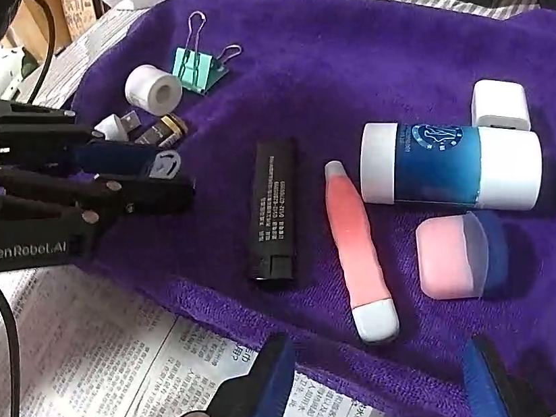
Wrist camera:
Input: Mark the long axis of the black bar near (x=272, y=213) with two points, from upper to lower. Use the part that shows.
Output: (x=278, y=139) and (x=268, y=286)
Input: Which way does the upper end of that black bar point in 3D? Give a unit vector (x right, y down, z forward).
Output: (0.05, -0.83, 0.55)
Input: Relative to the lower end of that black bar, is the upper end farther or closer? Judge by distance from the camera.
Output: Farther
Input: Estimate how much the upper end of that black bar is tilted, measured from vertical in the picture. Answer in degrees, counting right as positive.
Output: 4
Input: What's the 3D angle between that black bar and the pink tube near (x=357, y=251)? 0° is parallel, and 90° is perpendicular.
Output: 12°
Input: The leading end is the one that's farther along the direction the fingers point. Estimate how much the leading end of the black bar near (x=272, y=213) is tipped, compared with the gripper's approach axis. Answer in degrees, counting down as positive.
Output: -46
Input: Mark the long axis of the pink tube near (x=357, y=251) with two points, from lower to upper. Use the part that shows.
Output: (x=384, y=341) and (x=331, y=161)
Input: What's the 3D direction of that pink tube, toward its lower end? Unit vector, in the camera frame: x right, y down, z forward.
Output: (0.14, 0.78, -0.61)
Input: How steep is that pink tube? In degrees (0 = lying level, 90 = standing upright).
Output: 0°
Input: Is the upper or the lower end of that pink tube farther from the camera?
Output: The upper end
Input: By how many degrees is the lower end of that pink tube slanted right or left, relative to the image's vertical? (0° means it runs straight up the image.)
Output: Right by 16°
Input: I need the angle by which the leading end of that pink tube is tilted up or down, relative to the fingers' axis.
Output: Up by 44°
